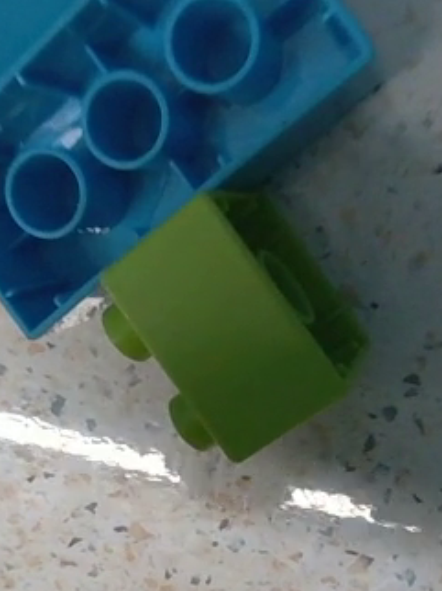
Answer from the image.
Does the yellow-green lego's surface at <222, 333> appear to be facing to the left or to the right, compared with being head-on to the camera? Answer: To the left.
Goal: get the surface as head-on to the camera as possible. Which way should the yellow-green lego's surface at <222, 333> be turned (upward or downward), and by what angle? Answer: Turn it upward by 10°.
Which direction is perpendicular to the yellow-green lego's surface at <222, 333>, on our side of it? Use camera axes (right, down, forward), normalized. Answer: (-0.27, 0.11, -0.96)
